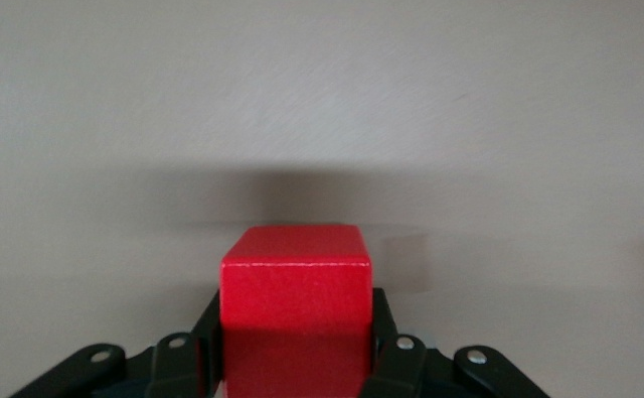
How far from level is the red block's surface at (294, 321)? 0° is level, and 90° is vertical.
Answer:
2 deg
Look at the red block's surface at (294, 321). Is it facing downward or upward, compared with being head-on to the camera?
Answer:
Down
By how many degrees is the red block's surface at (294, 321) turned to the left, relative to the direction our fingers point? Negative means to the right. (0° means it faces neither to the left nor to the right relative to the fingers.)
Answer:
-1
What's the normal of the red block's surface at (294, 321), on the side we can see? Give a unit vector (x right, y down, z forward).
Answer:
x=0.00, y=0.14, z=-0.99
